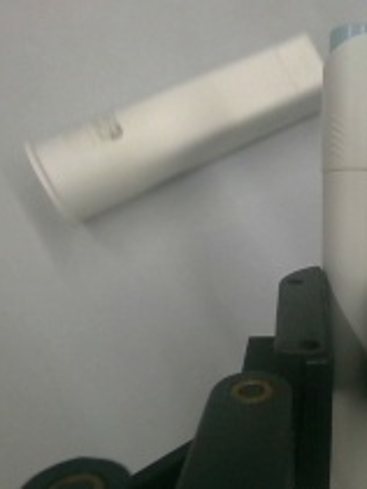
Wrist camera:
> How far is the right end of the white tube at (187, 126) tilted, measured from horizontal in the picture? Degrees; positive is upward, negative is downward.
25
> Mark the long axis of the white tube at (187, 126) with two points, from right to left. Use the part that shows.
(322, 63) and (48, 191)
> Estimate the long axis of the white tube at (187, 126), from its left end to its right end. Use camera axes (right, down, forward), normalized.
[0.88, -0.47, 0.06]
